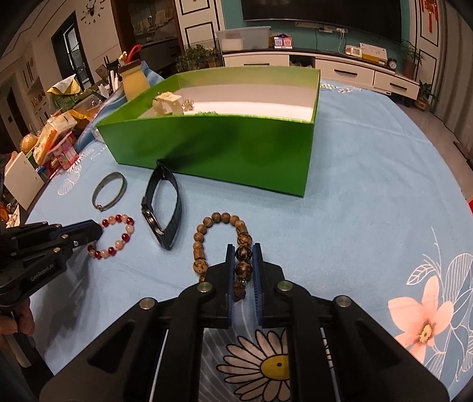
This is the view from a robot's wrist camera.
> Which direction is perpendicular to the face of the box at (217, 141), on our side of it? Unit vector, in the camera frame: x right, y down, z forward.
[-0.37, 0.76, -0.54]
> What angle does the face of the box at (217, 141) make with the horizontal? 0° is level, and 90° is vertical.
90 degrees
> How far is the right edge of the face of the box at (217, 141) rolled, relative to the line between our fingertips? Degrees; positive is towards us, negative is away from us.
20
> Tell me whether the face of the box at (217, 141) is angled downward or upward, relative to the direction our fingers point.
Downward
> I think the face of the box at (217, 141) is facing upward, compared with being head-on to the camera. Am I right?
Nope
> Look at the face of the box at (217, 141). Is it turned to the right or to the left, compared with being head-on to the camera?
To the left
